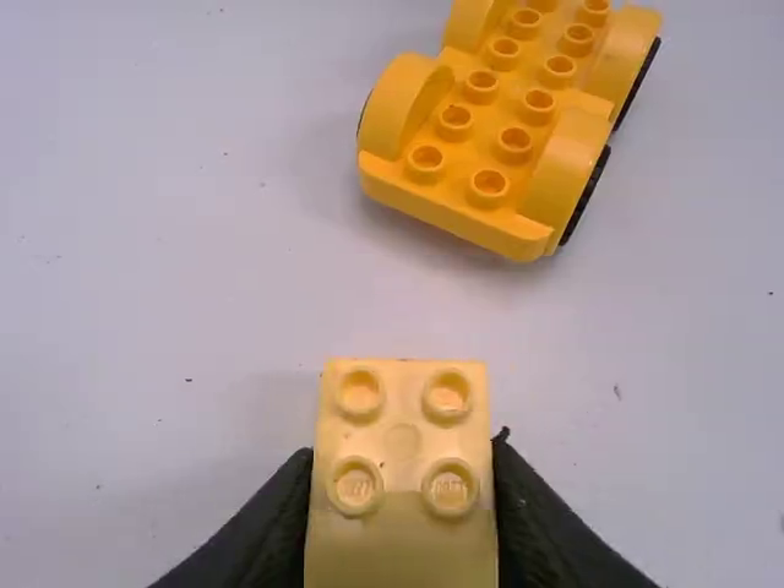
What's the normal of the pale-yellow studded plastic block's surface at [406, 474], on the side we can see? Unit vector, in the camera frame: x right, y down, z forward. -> [-0.02, -0.43, -0.90]
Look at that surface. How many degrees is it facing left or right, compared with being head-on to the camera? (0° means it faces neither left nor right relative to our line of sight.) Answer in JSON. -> {"direction": "none", "degrees": 0}
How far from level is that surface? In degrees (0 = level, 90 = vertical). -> 3 degrees
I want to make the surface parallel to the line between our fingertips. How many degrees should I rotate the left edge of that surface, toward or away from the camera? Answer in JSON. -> {"turn": "none", "degrees": 0}
